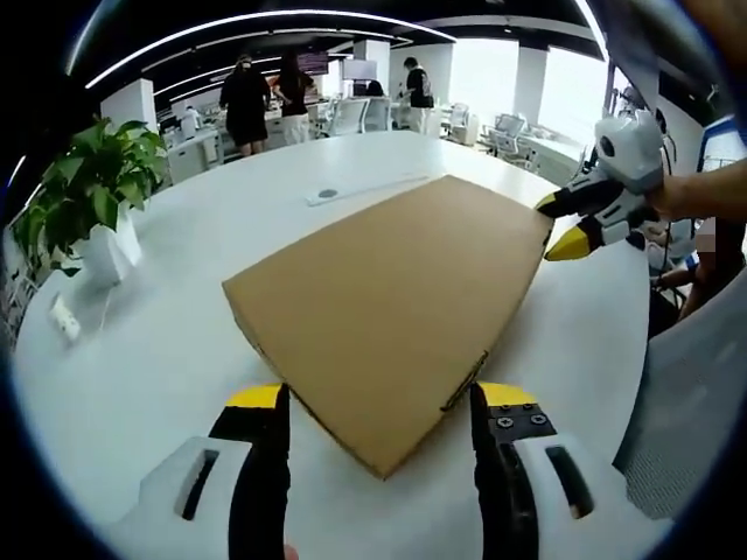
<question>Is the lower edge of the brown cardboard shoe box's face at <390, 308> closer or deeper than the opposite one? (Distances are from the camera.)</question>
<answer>closer</answer>
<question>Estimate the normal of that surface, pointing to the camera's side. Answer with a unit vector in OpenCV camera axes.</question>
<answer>x=0.02, y=-0.71, z=-0.71</answer>
